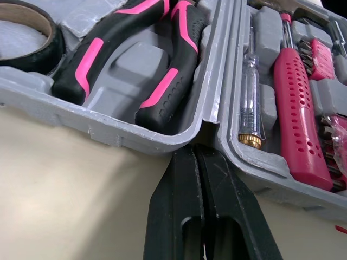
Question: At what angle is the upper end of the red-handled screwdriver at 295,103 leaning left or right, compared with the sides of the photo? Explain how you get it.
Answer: Ends: upper 282,13; lower 306,190
Result: 8° left

